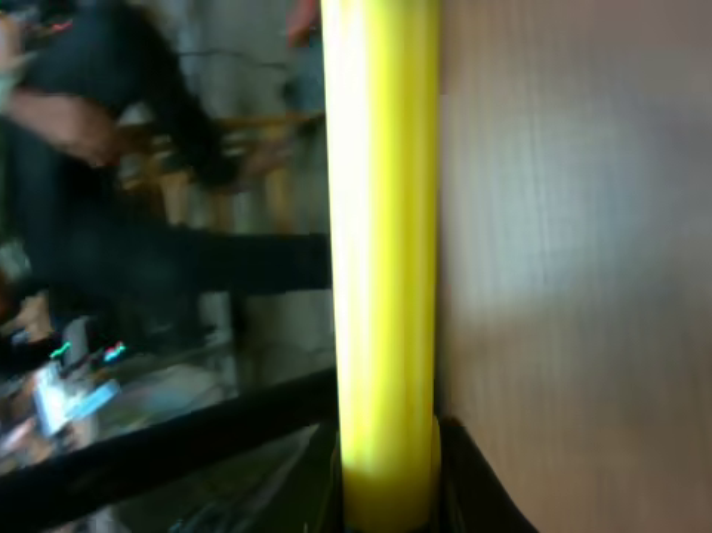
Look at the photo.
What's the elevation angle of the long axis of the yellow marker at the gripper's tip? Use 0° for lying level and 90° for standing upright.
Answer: 3°.
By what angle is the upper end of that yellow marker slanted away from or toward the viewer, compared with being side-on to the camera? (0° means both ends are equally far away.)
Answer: 14° toward.
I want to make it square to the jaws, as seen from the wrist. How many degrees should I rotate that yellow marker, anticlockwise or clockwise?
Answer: 0°.
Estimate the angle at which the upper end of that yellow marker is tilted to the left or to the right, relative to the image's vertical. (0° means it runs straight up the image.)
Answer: 0°.
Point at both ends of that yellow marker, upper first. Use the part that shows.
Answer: (x=383, y=0) and (x=387, y=532)
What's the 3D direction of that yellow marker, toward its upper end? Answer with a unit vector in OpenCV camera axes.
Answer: (-0.02, -0.98, -0.19)
